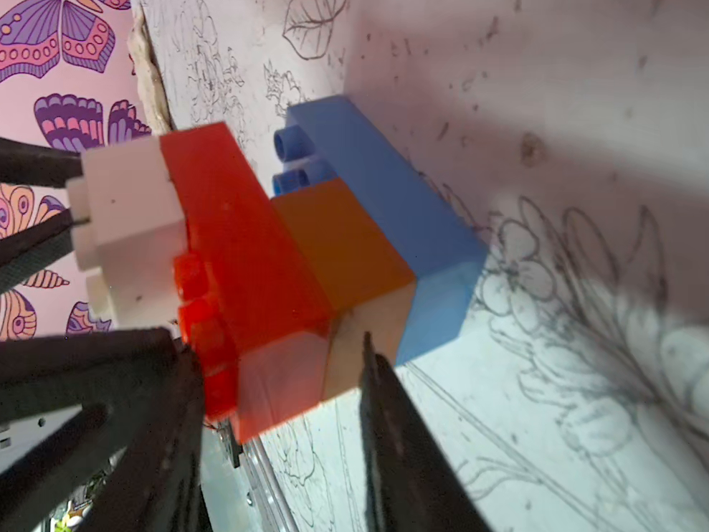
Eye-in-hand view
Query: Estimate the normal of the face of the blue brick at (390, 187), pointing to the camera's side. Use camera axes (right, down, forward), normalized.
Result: x=0.13, y=-0.63, z=-0.76
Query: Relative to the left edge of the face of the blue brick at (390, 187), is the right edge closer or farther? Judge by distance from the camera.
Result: Farther
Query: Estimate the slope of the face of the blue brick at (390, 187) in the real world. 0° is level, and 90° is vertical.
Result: 89 deg
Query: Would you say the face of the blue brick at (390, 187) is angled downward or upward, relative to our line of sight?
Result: Upward
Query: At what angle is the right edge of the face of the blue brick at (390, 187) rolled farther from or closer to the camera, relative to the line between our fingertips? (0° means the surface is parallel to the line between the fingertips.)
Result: 2 deg farther from the camera
